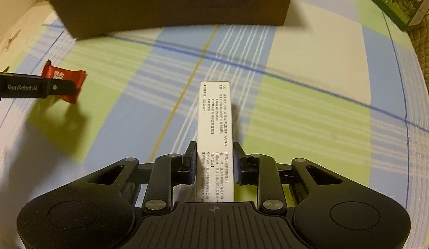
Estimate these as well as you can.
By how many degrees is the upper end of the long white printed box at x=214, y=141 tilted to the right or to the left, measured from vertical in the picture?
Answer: 0 degrees
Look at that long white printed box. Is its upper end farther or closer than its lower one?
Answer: farther
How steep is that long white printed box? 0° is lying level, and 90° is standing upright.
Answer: 2 degrees
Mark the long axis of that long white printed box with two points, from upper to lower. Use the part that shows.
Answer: x=214, y=80 and x=215, y=202
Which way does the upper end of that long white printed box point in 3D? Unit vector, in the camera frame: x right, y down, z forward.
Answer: [0.00, -0.94, 0.33]
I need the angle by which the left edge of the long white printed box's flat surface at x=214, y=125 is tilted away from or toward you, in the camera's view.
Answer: away by 1 degree
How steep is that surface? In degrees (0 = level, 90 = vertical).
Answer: 1 degree
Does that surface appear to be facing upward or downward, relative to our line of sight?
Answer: up
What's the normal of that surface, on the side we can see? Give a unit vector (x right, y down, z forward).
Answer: [-0.02, -0.35, -0.94]
